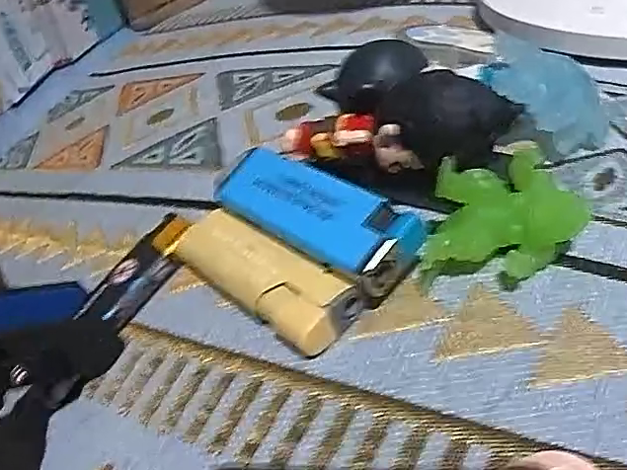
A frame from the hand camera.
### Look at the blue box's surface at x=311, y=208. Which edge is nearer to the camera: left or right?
Right.

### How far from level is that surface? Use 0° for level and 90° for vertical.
7°.

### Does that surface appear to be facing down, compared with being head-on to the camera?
No.

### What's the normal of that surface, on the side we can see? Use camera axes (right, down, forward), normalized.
(-0.40, -0.64, -0.66)

